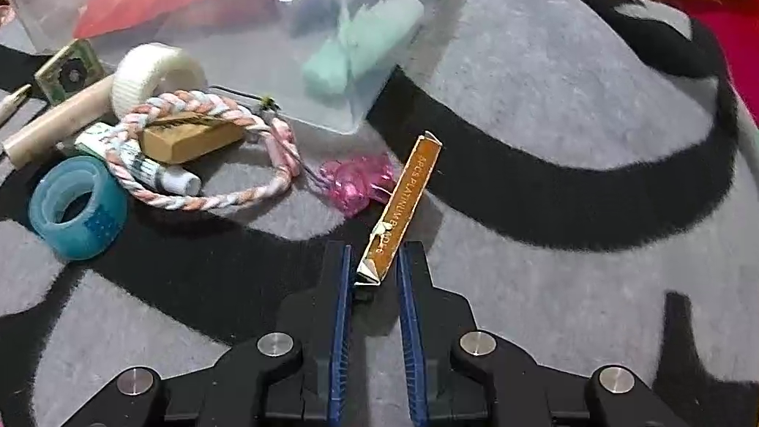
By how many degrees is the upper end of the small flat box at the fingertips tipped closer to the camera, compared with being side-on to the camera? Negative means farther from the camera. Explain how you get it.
Ends: upper 434,135; lower 358,297
Axis, lower to upper (right, down, forward): x=0.40, y=-0.82, z=0.40
Result: -25
